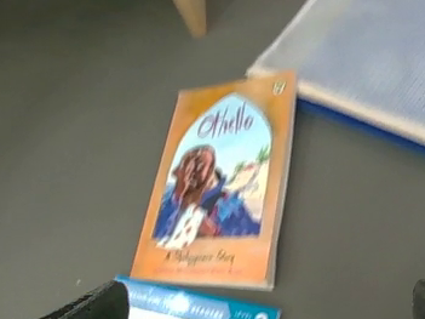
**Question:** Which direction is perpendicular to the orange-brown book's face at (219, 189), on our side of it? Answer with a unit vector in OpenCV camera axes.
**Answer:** x=-0.49, y=-0.49, z=-0.72

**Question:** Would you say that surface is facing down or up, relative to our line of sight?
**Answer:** up

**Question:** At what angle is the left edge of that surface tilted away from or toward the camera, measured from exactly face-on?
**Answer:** 32° away

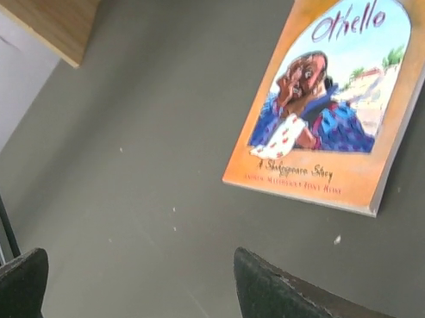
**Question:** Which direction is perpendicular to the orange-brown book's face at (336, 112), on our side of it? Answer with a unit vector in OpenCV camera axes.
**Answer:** x=-0.60, y=-0.41, z=-0.68

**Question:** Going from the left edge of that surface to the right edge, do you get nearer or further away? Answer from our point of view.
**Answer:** nearer

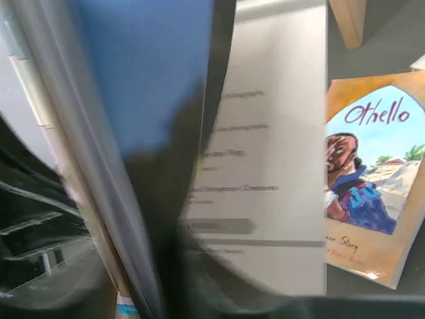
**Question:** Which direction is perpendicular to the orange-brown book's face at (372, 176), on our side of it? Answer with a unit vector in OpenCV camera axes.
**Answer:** x=-0.62, y=-0.48, z=-0.62

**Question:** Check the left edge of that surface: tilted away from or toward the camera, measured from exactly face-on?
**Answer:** away

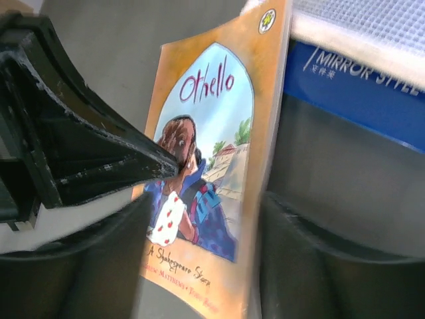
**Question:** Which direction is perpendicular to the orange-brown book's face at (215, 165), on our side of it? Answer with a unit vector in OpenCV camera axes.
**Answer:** x=-0.68, y=-0.17, z=-0.72

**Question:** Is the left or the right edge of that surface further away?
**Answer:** left

